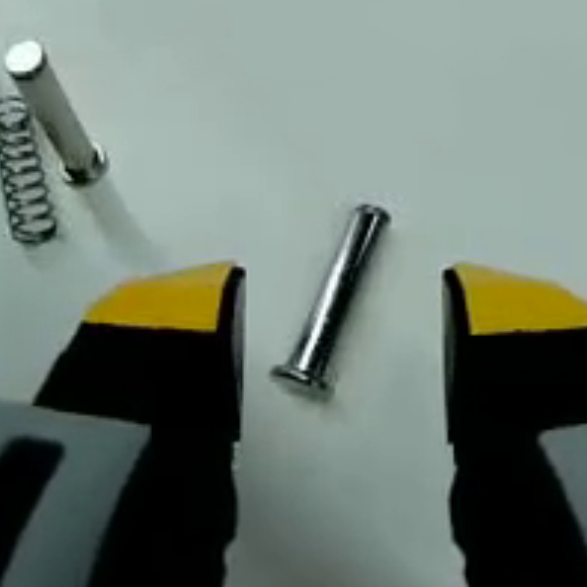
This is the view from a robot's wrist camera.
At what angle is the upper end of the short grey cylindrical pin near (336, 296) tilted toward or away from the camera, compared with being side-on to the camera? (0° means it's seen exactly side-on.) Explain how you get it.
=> Ends: upper (372, 205); lower (298, 386)
Axis, lower to upper (right, down, forward): x=0.38, y=-0.86, z=0.34
Result: 21° away.
